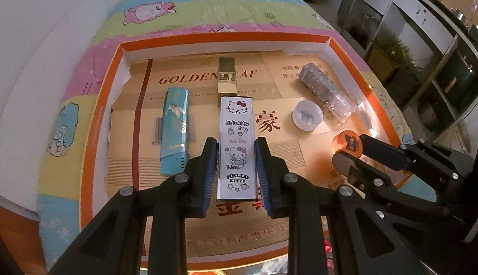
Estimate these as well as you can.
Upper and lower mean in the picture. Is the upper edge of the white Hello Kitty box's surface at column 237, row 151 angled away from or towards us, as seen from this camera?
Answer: Away.
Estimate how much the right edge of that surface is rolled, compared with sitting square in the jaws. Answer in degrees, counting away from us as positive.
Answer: 5
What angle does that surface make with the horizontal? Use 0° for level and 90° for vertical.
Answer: 7°.
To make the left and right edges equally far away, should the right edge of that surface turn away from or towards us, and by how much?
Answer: Turn it 6° towards us.
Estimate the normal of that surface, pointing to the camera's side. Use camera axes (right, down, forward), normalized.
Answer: x=0.11, y=-0.34, z=-0.93
